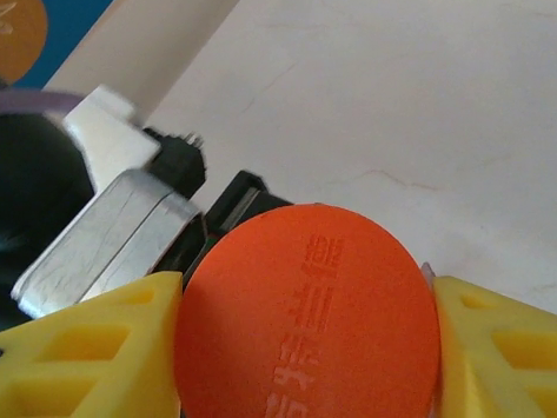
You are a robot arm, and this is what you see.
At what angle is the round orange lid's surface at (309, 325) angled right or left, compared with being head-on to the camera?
0°.

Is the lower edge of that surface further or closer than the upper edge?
Closer.

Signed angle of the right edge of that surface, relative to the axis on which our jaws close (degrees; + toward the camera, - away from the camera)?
0

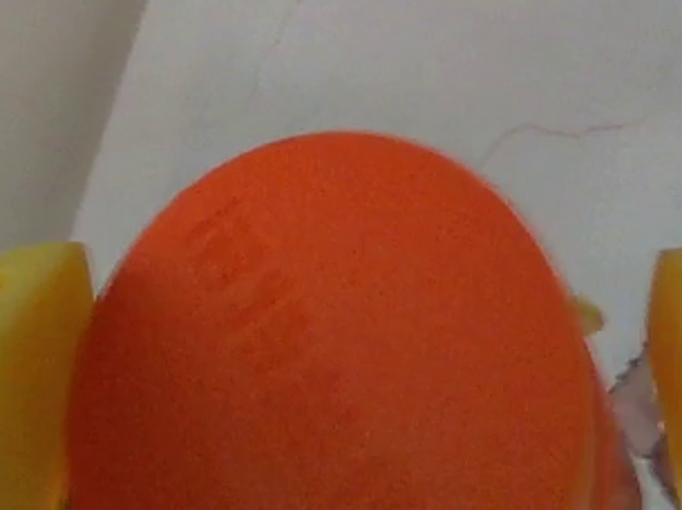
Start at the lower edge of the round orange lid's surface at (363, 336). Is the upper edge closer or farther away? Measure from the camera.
Farther away.

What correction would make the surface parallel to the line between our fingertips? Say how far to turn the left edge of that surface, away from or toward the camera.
Turn it toward the camera by 16°.

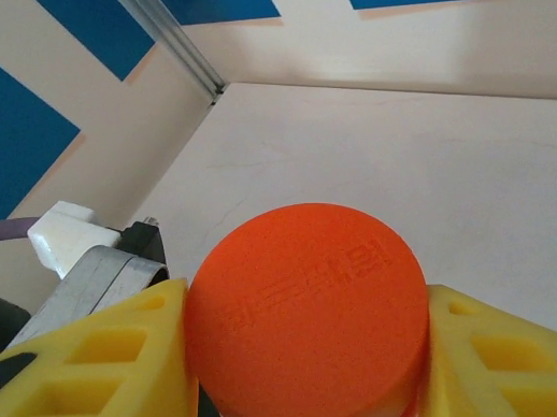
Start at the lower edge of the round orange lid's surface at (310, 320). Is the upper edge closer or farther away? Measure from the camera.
Farther away.

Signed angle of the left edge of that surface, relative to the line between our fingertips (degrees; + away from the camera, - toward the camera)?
5

